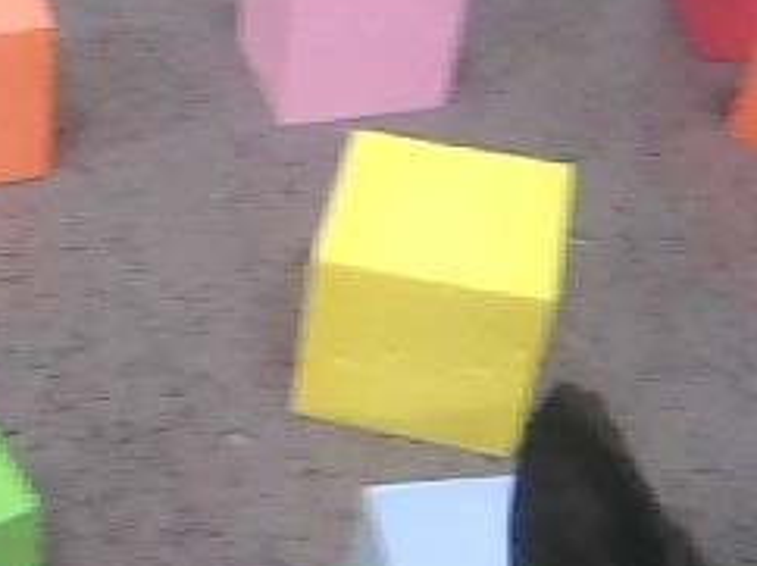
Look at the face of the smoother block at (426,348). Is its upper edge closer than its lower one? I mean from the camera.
Yes

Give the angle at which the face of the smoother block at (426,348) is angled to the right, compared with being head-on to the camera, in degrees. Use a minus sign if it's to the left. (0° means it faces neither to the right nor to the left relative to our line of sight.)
-9

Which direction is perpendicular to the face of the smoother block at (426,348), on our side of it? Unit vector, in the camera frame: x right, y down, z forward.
(-0.13, 0.64, -0.76)

